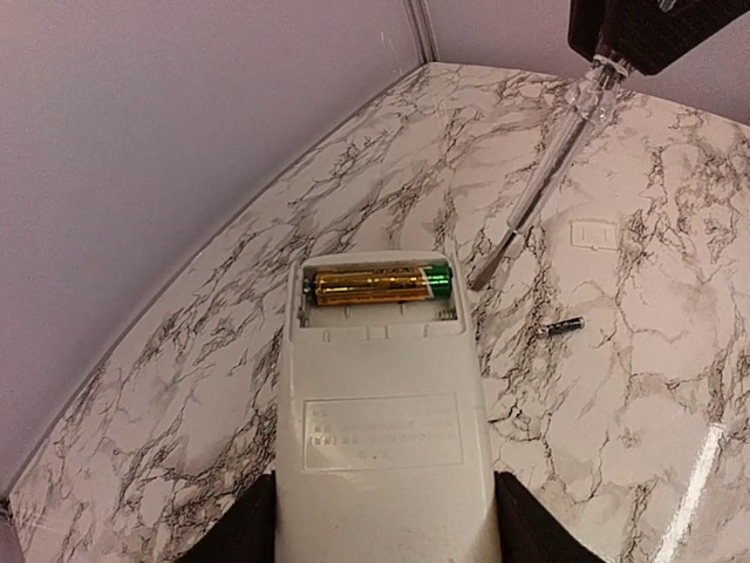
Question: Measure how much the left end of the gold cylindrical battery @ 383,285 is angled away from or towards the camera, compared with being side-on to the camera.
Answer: 0°.

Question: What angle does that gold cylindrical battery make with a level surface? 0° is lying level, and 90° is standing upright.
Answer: 14°.

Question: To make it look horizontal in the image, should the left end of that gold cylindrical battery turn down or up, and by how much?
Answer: Turn it up by 4°.

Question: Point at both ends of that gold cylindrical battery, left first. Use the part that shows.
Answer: 314,290 and 452,280

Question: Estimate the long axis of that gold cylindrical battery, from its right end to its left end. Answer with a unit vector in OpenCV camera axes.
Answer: x=-1.00, y=0.07, z=0.01

